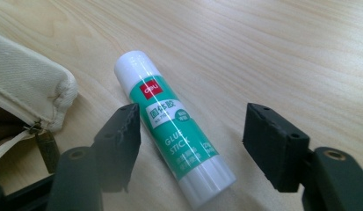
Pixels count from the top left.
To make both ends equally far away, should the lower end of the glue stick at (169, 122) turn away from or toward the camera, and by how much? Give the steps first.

Ends: lower (215, 195); upper (125, 53)
Axis, upper to lower (right, down, forward): x=0.52, y=0.75, z=-0.41
Result: Turn it 26 degrees away from the camera

